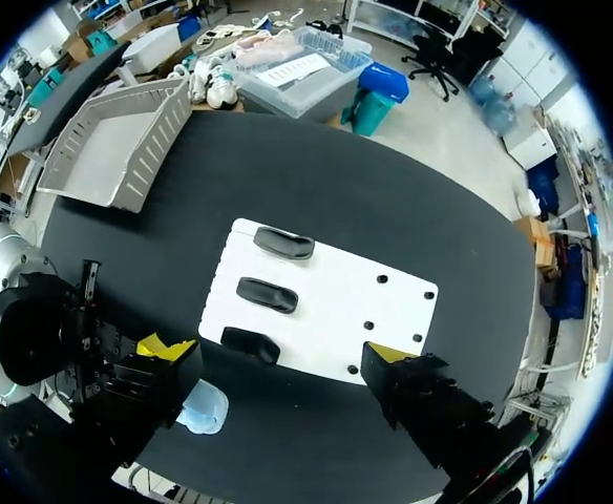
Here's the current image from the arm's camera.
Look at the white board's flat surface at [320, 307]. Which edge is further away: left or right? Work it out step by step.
Normal (right, down, forward): x=0.09, y=-0.18, z=-0.98
Result: right
